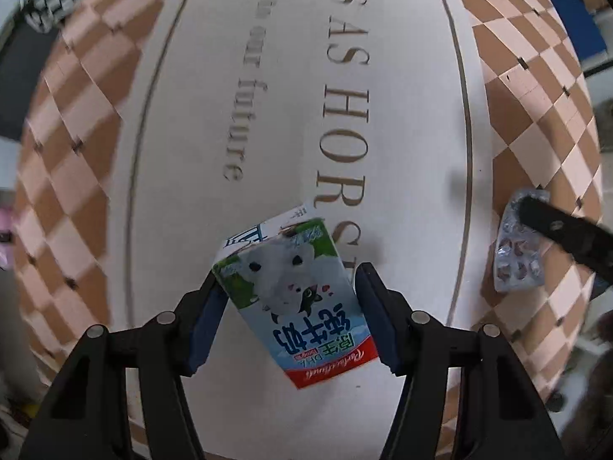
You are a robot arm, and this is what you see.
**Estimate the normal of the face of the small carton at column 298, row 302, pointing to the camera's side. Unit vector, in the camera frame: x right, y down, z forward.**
[0.07, 0.19, -0.98]

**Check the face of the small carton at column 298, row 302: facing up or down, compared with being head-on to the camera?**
down

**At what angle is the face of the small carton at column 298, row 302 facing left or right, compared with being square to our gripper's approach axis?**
0°

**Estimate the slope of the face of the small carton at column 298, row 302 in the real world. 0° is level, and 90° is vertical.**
11°

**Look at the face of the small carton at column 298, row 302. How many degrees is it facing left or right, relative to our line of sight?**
2° right

